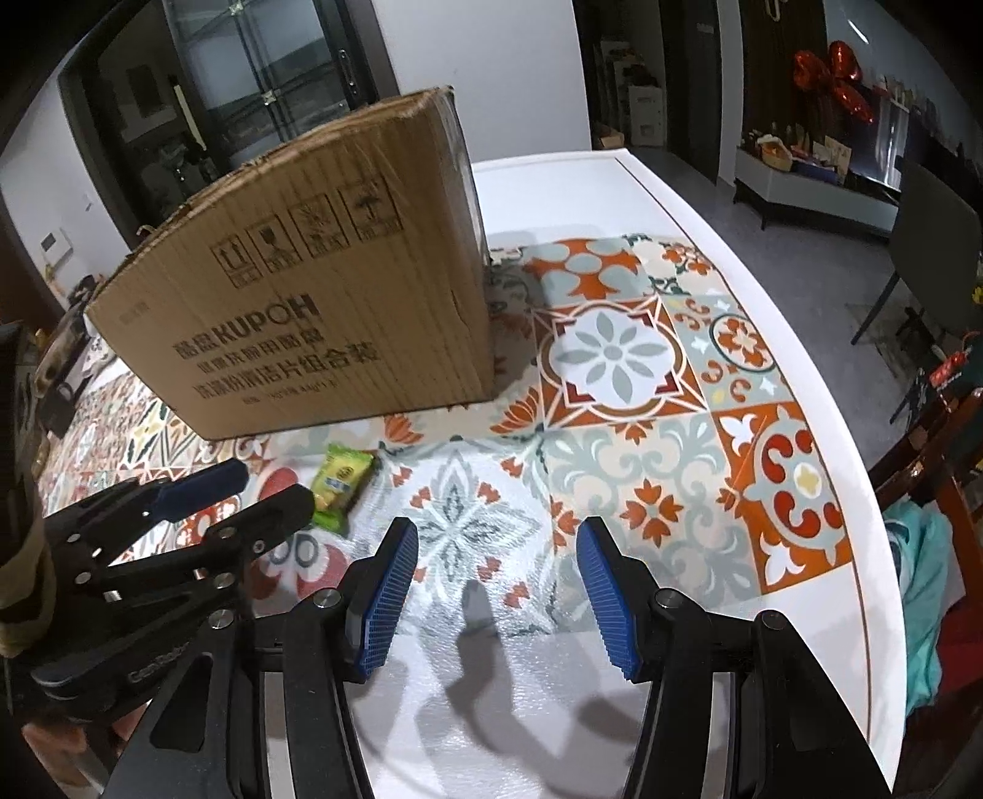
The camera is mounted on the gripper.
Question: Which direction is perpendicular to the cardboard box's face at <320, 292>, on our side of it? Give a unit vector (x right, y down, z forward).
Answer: (0.02, 0.79, -0.61)

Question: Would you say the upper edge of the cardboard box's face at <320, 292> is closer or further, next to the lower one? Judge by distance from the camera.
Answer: closer

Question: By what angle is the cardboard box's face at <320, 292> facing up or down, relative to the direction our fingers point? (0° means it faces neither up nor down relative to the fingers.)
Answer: 41° down

